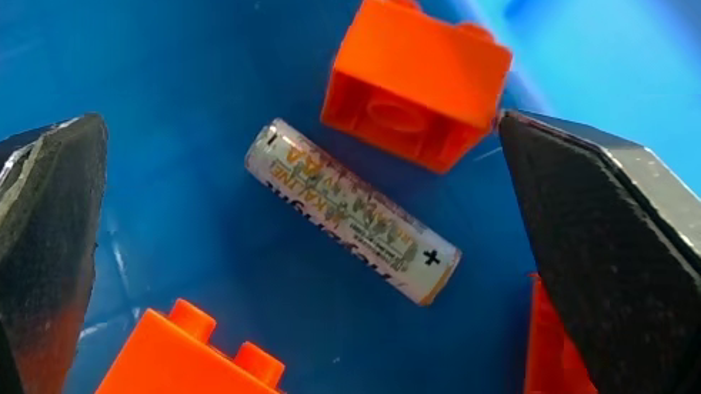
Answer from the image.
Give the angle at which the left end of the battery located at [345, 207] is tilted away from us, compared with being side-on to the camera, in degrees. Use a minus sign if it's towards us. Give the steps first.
Ends: left [256, 137]; right [444, 285]
Axis, right to left (right, down, forward): (-0.79, -0.61, 0.07)
Result: 4
